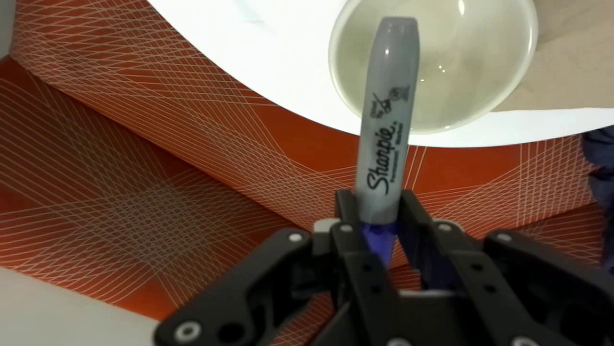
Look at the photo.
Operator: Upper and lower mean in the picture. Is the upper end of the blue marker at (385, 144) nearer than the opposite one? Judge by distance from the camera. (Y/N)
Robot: Y
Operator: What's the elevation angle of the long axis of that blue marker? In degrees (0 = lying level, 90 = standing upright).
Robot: 26 deg
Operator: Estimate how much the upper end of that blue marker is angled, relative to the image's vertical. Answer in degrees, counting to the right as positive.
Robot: 6
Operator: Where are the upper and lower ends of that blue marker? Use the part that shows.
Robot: (398, 17) and (374, 263)
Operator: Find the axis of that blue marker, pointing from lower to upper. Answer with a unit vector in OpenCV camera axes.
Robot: (0.02, -0.94, -0.33)
